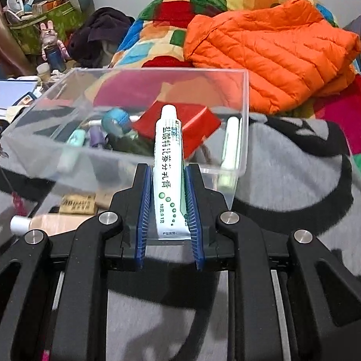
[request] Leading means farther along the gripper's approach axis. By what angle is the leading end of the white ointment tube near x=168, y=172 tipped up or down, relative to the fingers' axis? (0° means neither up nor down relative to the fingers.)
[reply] 33° up
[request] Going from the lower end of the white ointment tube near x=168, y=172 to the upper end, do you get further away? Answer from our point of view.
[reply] yep
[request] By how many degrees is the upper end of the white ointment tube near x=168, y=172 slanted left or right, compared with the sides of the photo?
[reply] 0°
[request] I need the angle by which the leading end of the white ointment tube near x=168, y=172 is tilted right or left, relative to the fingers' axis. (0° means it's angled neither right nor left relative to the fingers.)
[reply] 1° right
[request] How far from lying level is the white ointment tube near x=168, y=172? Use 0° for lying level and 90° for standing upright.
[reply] 13°
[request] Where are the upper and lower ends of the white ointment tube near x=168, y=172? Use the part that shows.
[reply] x=168, y=105 and x=168, y=239
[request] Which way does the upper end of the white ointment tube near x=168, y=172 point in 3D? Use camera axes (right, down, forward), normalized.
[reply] [-0.03, -0.90, 0.43]
